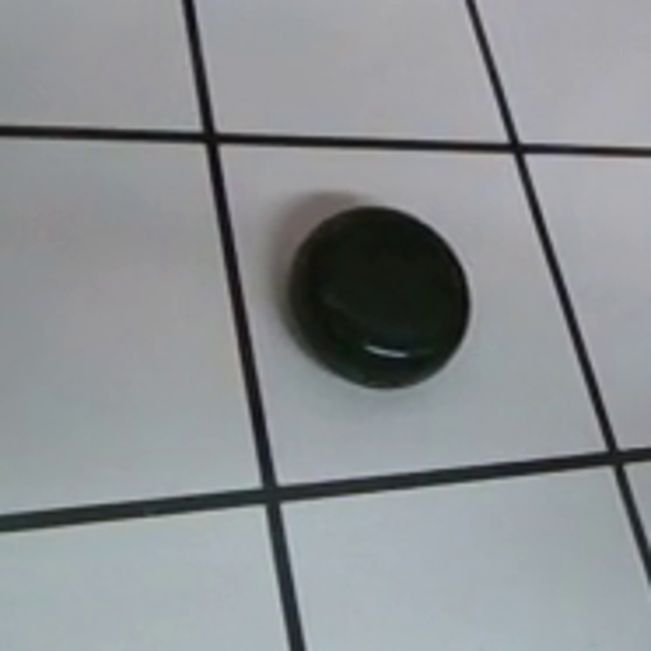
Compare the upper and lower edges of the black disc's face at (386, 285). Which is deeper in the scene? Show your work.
Normal (right, down, forward): [0.34, -0.43, -0.84]
Result: The upper edge

